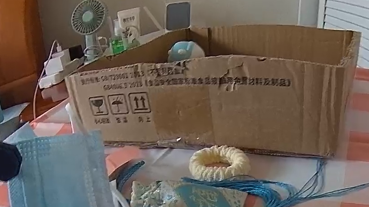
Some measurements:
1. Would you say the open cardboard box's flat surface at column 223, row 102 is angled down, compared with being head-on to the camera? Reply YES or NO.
YES
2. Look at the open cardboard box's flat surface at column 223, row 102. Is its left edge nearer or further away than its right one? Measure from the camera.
Further away.
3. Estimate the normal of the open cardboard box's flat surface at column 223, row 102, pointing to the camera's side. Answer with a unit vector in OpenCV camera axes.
(-0.44, 0.37, -0.82)
